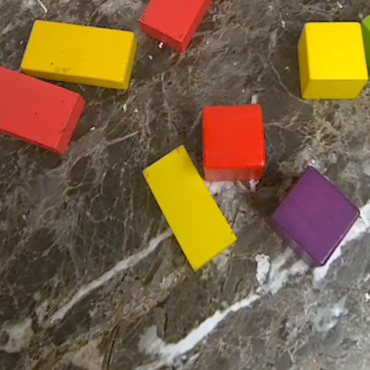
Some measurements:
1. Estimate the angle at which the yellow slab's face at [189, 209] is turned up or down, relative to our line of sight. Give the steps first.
Normal (right, down, forward): x=-0.08, y=-0.16, z=-0.98
Result: 7° up
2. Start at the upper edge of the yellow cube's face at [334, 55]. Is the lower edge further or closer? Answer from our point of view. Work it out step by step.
Normal (right, down, forward): x=-0.06, y=-0.16, z=-0.99
Result: Closer
